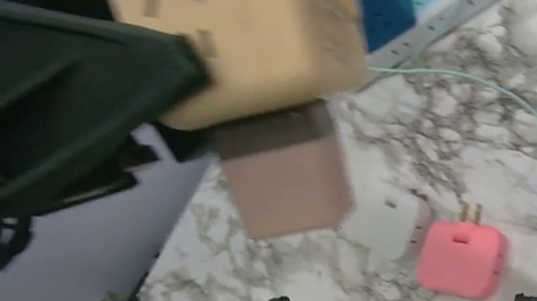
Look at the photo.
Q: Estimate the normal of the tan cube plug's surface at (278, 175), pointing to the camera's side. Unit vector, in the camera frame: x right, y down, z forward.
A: x=-0.42, y=0.25, z=-0.87
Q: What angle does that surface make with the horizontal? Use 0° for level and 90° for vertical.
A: 47 degrees.
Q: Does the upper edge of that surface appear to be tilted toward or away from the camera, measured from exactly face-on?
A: Toward.
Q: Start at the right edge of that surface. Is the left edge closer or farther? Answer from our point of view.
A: Farther.
